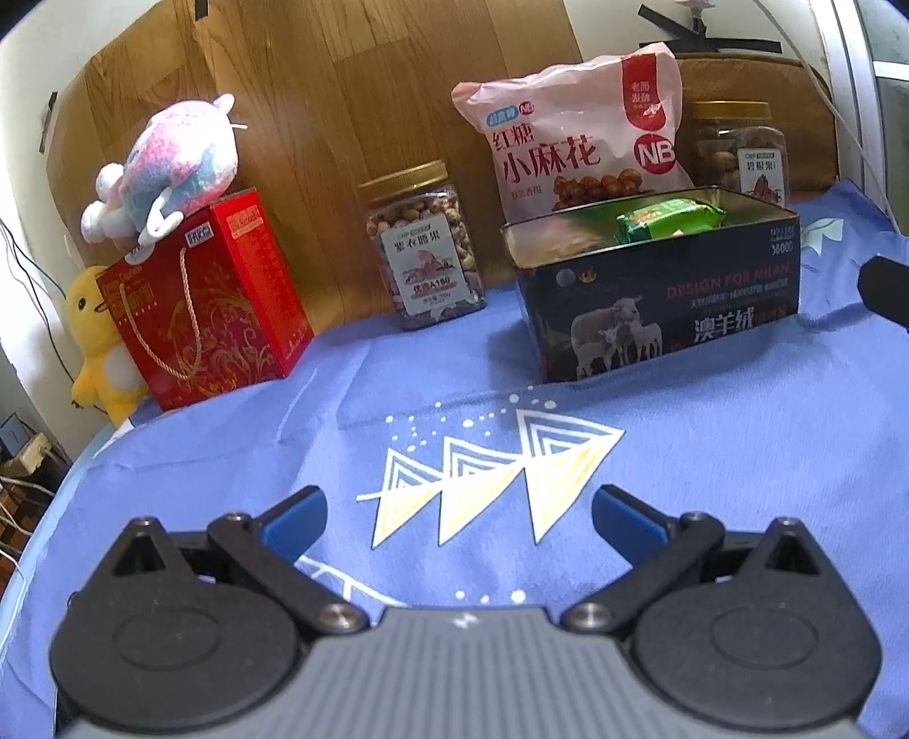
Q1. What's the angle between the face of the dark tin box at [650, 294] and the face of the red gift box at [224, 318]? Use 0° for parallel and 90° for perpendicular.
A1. 2°

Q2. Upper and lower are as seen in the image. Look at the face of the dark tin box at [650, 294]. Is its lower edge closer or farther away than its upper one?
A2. Farther away

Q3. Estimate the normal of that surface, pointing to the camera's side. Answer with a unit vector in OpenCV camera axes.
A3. (-0.01, 0.50, -0.86)

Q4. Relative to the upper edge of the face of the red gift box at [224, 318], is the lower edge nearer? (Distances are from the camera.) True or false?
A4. False

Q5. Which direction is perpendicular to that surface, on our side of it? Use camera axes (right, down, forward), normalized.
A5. (0.02, 0.50, -0.87)

